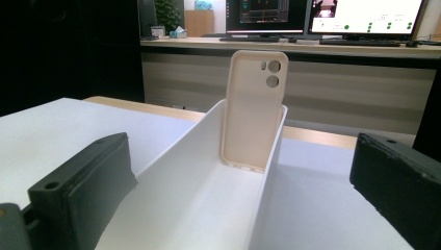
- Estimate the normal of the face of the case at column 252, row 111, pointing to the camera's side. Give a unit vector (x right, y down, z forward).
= (-0.30, 0.08, -0.95)
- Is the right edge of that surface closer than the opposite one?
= yes
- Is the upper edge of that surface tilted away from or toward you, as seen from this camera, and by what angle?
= 1° toward
